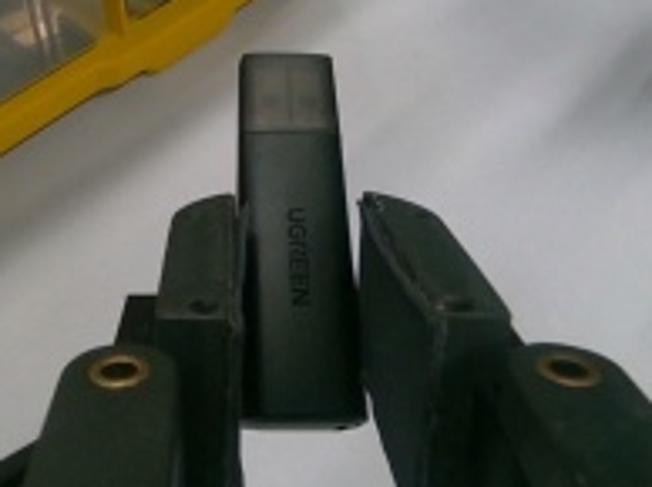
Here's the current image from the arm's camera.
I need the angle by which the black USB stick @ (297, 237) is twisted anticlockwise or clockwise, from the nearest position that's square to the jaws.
3° anticlockwise
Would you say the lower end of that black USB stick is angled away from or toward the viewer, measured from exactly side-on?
toward the viewer
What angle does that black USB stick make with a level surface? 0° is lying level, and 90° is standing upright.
19°
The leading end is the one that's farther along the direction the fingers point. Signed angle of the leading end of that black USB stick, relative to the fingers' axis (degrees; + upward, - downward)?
54
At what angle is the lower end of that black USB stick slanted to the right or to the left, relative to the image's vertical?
5° to the right
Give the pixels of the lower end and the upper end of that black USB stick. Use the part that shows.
(311, 426) and (282, 52)
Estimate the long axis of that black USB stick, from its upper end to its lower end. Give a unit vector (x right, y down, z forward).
(0.08, 0.96, -0.27)
